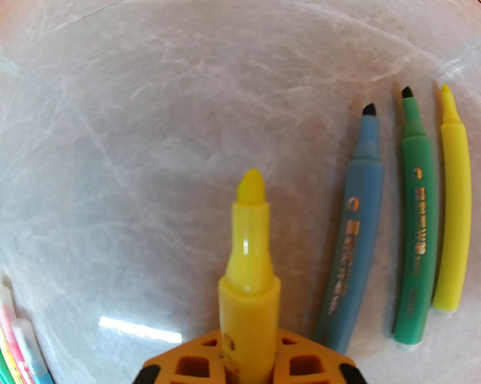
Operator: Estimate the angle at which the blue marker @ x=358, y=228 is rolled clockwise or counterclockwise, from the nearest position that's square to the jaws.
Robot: clockwise by 13°
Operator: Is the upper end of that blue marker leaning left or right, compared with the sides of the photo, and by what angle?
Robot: right by 10°
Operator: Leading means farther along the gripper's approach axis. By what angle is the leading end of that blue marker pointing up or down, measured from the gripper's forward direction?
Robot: up by 60°
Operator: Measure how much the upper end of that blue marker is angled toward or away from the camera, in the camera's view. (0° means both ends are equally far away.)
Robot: away from the camera by 2°
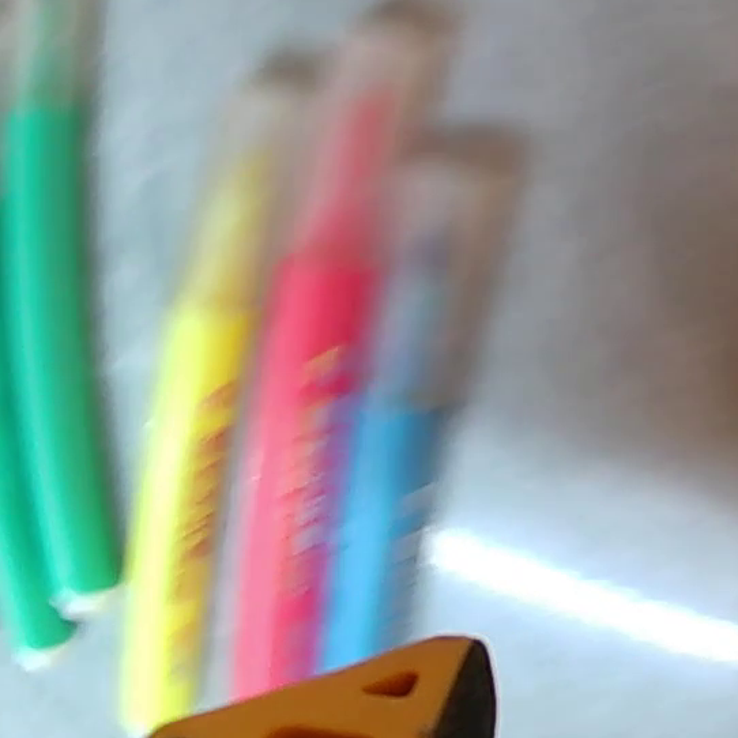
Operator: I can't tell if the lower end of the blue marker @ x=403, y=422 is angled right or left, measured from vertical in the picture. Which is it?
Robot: left
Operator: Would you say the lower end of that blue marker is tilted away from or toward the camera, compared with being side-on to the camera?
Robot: away from the camera
